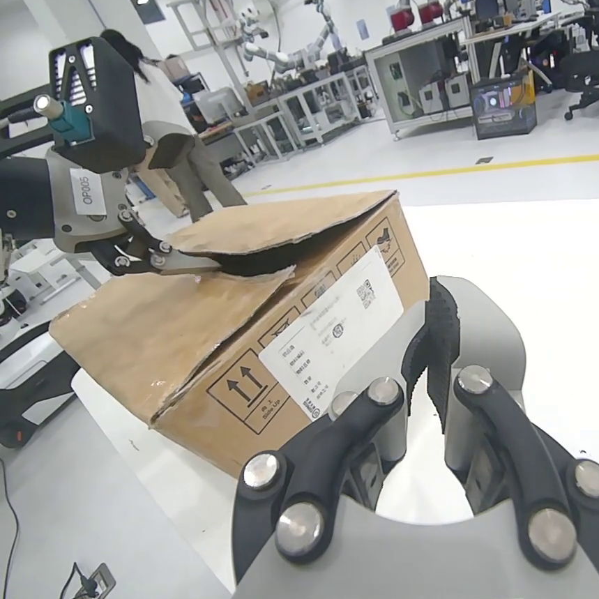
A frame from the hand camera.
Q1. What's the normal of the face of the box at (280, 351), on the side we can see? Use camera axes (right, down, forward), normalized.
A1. (0.55, 0.11, -0.83)

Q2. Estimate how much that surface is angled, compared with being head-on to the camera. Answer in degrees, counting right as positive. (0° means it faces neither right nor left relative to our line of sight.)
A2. 32

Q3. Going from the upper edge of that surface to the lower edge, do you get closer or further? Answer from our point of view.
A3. Further.

